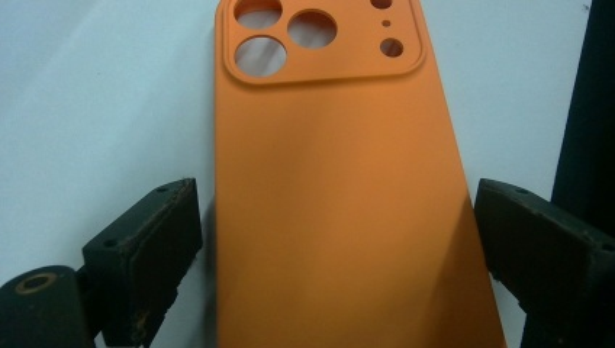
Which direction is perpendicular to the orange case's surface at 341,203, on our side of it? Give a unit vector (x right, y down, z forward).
[0.00, -0.27, -0.96]
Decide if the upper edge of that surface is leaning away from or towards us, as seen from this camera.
Away
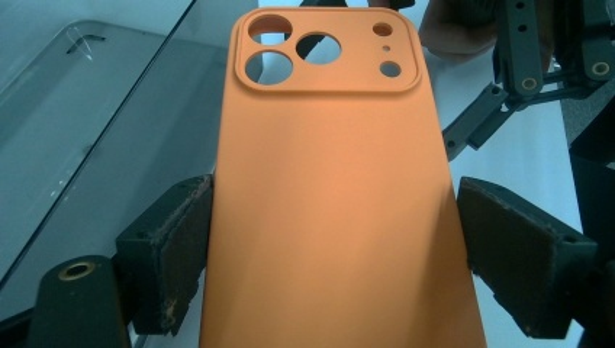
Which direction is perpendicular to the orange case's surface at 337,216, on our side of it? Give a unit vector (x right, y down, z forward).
[0.04, -0.38, -0.92]
